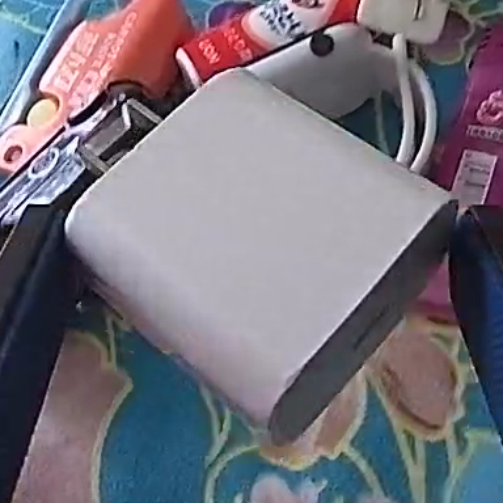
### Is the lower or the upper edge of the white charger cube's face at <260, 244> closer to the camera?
Lower.

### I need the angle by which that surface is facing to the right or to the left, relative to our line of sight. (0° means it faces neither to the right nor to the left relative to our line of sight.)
Left by 9 degrees.

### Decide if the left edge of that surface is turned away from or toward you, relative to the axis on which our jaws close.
Away.

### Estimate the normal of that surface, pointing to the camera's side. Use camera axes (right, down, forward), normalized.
[-0.16, -0.31, -0.94]

